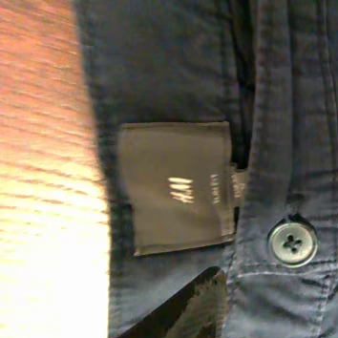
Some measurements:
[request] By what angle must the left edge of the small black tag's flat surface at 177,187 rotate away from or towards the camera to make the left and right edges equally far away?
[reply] Turn it towards the camera by 1°
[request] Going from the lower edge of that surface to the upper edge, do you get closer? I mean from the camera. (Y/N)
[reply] Y
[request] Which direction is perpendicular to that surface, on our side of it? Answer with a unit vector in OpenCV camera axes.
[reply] (-0.05, 0.19, -0.98)
